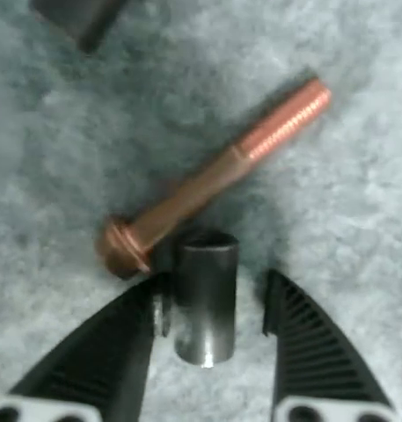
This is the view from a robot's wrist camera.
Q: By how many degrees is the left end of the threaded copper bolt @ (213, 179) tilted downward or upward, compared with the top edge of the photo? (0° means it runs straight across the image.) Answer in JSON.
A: {"direction": "down", "degrees": 39}
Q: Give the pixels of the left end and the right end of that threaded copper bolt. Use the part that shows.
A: (105, 266) and (326, 87)
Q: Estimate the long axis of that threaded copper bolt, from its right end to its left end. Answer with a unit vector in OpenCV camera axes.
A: x=-0.78, y=0.63, z=-0.01
